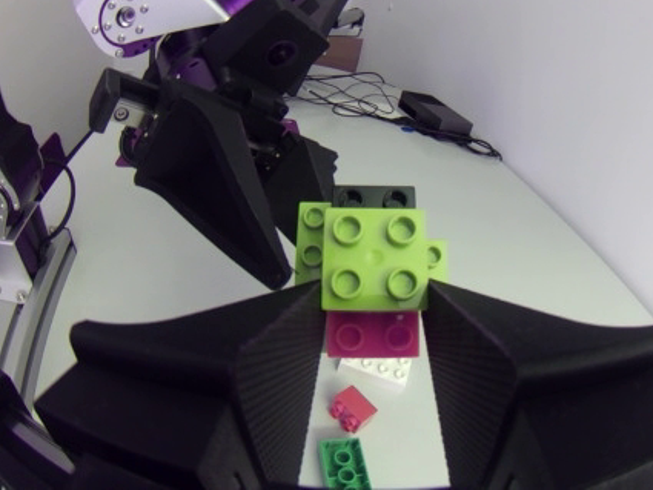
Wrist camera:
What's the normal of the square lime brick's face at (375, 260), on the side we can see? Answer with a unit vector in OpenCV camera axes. x=-0.16, y=-0.12, z=-0.98
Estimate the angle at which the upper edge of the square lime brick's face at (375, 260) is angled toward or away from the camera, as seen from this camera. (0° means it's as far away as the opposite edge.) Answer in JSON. {"direction": "away", "degrees": 5}
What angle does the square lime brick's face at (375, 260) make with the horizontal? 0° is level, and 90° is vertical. 46 degrees
